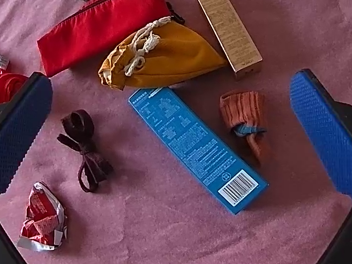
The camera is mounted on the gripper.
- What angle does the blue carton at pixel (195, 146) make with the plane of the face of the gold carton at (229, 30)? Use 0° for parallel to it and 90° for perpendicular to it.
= 2 deg
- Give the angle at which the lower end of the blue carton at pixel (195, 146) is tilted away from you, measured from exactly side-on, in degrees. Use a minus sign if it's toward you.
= -12
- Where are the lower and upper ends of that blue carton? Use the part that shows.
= (251, 202) and (141, 86)
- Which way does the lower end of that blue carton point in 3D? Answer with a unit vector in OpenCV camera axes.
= x=0.63, y=0.73, z=-0.28
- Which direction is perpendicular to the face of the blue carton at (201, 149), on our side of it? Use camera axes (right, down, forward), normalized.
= x=-0.20, y=-0.19, z=-0.96
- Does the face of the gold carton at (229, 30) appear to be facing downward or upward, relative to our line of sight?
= Up
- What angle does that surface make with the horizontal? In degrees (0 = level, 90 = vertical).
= 1 deg
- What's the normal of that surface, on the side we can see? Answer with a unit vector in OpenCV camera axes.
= x=-0.18, y=-0.16, z=-0.97
